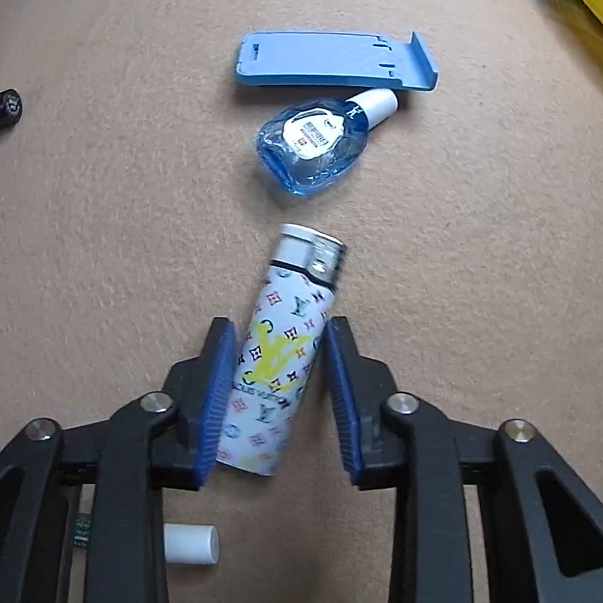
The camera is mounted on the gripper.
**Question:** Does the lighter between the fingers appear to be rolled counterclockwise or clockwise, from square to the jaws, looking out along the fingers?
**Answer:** CW

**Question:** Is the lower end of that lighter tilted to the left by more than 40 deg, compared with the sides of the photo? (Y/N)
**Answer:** N

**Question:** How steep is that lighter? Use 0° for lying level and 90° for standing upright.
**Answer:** 0 deg

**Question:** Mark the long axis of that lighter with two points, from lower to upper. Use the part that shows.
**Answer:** (240, 469) and (316, 230)

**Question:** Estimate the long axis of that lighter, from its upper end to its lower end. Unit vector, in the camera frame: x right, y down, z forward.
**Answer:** [-0.28, 0.95, -0.09]

